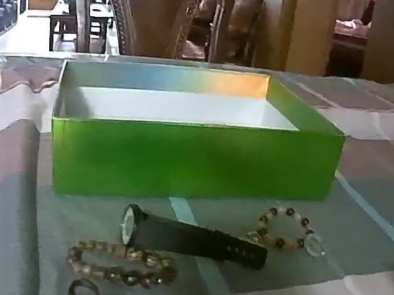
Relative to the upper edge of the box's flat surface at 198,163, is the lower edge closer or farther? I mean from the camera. farther
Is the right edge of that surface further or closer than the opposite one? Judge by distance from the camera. further
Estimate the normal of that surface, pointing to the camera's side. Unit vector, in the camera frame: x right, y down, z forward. (0.22, 0.45, -0.87)
